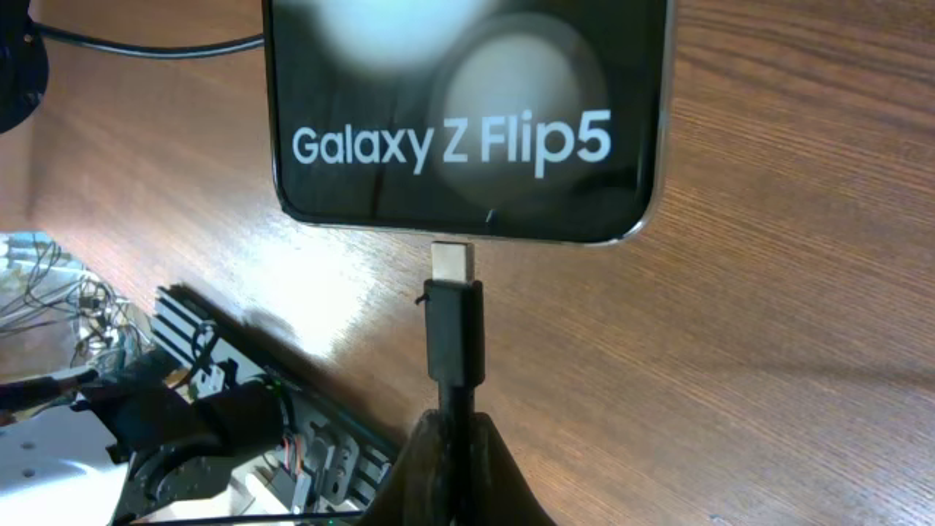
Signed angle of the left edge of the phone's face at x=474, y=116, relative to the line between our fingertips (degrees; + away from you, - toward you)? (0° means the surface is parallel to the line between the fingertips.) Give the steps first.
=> Normal (right, down, forward): (-0.41, 0.16, -0.90)
Line between the fingertips: (1.00, 0.01, 0.00)
Result: 25
